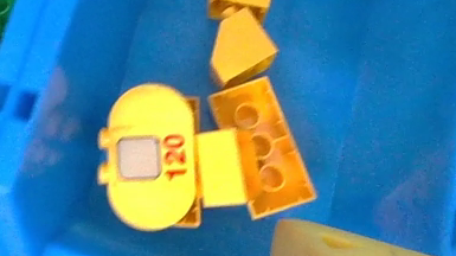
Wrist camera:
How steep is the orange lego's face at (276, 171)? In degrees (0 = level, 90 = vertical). 3°
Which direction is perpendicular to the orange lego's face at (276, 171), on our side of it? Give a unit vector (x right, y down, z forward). [0.04, -0.16, -0.99]
